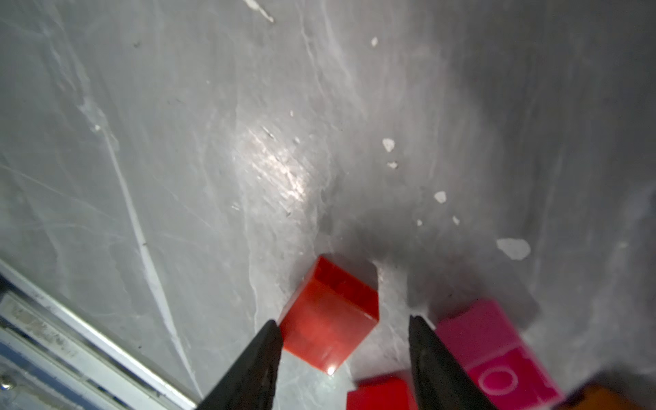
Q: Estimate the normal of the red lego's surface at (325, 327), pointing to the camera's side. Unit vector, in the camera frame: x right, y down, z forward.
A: (-0.10, 0.33, -0.94)
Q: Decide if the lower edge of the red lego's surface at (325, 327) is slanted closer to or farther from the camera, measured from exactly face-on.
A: farther from the camera
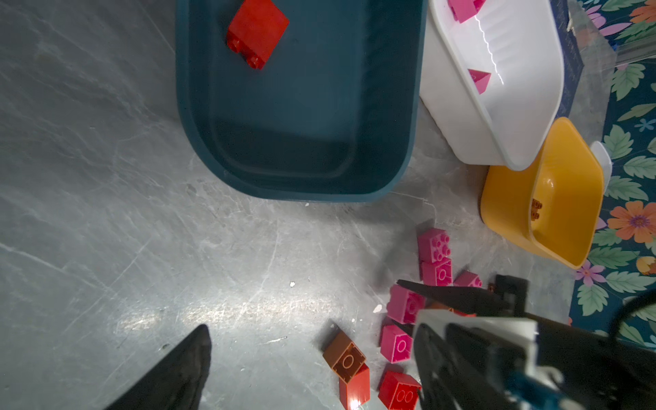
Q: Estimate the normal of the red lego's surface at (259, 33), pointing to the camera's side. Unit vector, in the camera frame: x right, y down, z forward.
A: (0.47, 0.12, -0.87)
